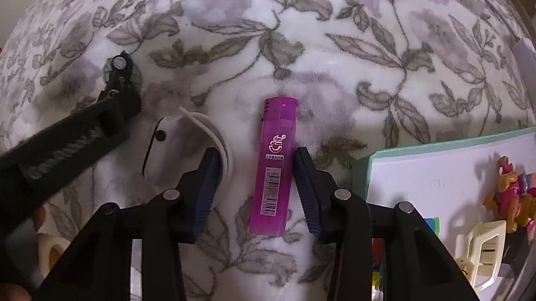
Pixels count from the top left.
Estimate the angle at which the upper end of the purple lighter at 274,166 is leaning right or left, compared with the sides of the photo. 6° right
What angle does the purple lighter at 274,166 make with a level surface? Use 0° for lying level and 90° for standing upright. 0°
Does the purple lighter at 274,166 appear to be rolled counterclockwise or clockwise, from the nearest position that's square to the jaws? clockwise
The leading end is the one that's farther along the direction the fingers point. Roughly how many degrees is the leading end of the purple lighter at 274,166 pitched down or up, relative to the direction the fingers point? 52° up
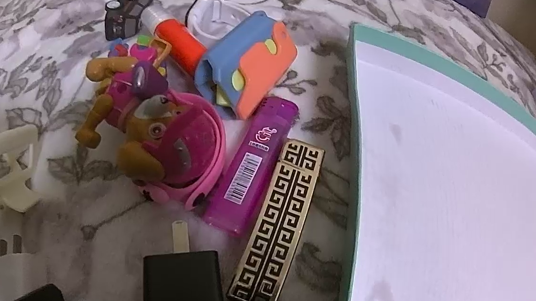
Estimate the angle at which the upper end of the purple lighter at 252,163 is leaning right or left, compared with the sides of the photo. 26° right
